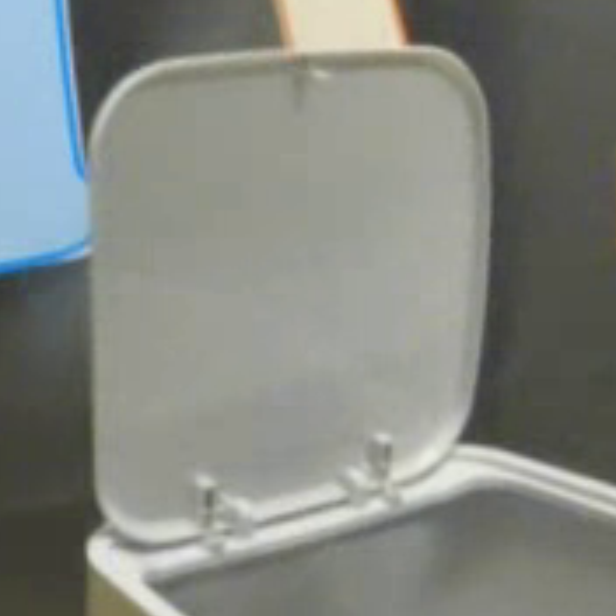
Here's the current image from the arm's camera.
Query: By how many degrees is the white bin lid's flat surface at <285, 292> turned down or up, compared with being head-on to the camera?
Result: down by 15 deg
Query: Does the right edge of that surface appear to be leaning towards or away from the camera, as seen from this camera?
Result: away
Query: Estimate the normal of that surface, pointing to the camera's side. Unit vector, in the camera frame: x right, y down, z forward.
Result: x=0.64, y=0.22, z=-0.73
